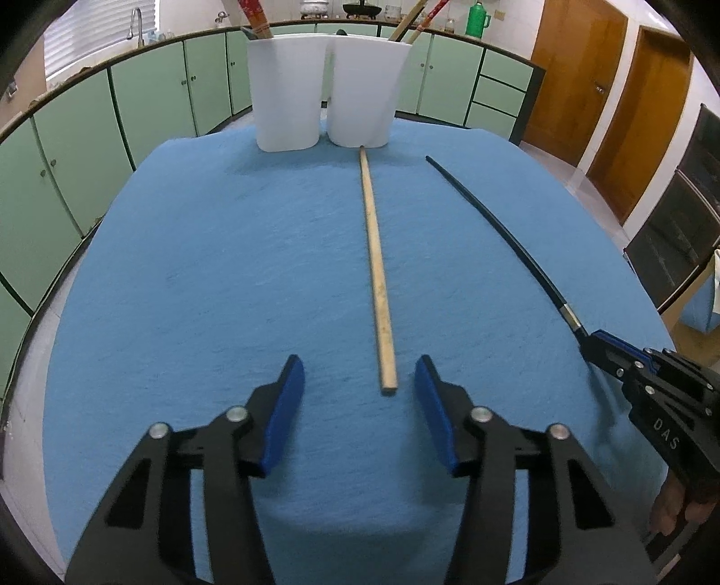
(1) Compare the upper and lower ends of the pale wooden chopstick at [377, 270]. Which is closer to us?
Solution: the lower end
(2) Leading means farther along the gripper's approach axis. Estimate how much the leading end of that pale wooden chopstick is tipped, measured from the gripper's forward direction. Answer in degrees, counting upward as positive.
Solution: 40
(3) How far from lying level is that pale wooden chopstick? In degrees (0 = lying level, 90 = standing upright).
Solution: 1 degree
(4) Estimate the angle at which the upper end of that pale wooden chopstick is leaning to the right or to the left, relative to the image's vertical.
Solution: 6 degrees to the left
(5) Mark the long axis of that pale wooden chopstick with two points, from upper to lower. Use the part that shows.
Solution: [362, 147] and [389, 394]
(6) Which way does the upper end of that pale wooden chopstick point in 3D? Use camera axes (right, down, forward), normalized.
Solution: (-0.04, -0.81, 0.58)
